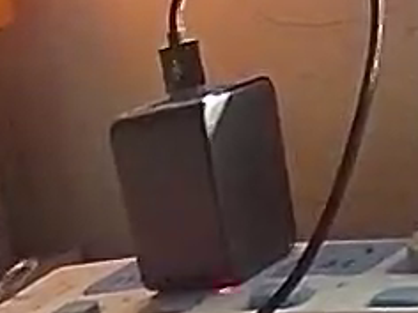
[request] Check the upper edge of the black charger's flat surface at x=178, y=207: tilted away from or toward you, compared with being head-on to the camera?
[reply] Toward me
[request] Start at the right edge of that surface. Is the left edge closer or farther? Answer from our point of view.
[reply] Farther
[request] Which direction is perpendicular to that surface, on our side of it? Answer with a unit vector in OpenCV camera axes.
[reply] x=-0.49, y=0.26, z=-0.83
